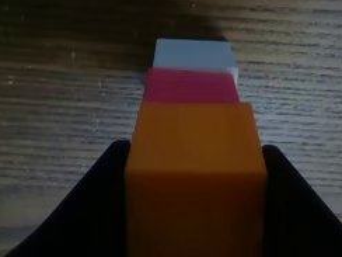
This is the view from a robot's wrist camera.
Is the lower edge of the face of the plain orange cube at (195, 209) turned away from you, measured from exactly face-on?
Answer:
yep
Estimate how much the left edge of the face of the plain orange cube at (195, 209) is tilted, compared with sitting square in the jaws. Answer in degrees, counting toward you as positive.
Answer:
1
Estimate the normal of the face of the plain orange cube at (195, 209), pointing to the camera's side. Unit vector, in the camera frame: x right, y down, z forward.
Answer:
(-0.04, 0.43, -0.90)
